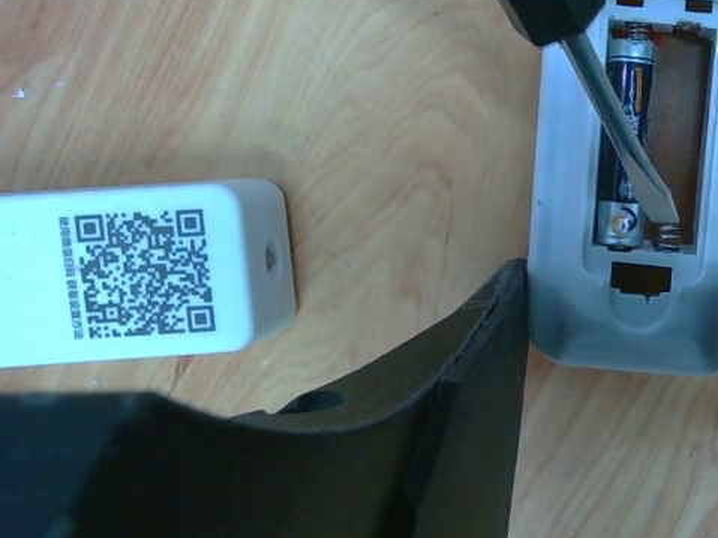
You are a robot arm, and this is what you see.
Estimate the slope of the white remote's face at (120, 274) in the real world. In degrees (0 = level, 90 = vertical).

1 deg.

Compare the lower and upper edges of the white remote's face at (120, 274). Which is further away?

Lower.

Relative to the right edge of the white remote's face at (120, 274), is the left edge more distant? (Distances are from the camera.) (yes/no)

Yes.

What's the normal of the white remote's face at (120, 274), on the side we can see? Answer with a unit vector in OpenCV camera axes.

(-0.36, 0.18, -0.92)

